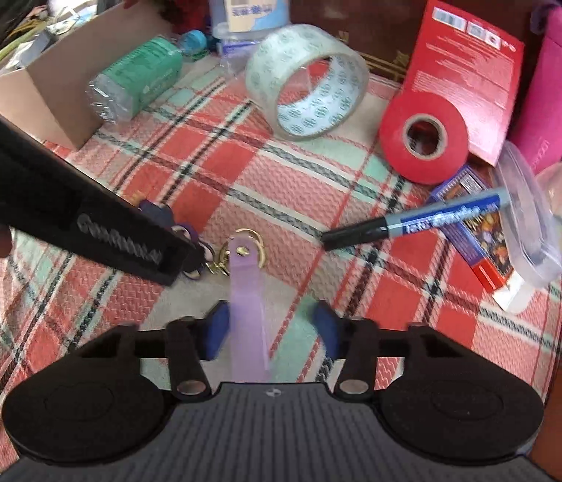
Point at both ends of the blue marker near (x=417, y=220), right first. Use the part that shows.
(x=509, y=196) and (x=321, y=242)
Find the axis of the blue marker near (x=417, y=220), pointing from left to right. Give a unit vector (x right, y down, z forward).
(0.95, -0.22, -0.23)
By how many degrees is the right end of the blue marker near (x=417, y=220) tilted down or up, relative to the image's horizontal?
up by 14°
